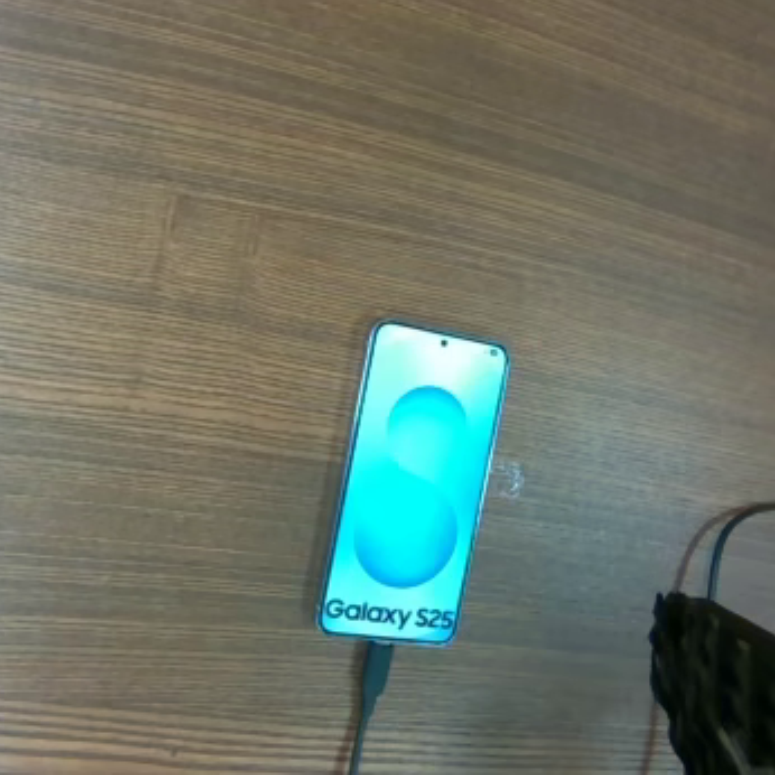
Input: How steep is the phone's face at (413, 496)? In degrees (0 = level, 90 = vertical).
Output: 3 degrees
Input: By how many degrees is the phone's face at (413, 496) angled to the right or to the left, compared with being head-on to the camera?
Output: 21 degrees right
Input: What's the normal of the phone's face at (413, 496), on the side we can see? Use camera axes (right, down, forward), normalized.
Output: [0.31, 0.05, -0.95]
